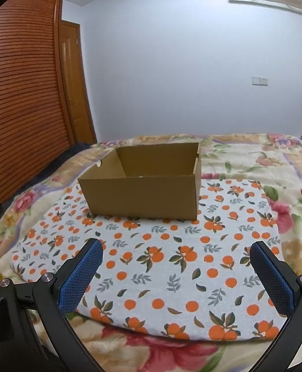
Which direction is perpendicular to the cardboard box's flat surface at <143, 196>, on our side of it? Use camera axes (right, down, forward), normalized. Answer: (-0.27, 0.55, -0.79)
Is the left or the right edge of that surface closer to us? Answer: right
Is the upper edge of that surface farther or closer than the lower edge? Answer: closer
